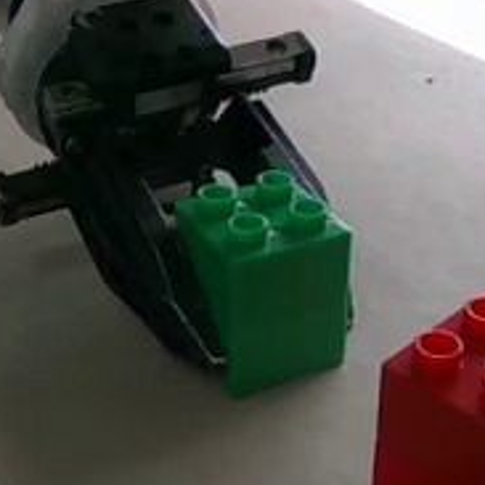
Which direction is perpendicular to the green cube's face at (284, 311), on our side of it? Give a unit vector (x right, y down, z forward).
x=0.31, y=0.50, z=-0.81

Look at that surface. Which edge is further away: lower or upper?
Lower.

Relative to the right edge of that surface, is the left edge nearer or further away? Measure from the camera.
Nearer.

